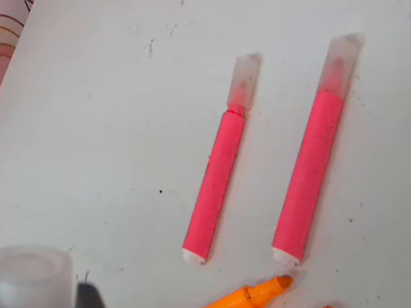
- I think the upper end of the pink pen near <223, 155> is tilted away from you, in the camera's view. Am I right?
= Yes.
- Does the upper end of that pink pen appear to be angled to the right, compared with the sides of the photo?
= Yes.
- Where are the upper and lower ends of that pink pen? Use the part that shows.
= <252, 53> and <192, 262>
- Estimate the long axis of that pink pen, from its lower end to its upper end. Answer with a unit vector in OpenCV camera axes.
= [0.31, -0.90, 0.30]
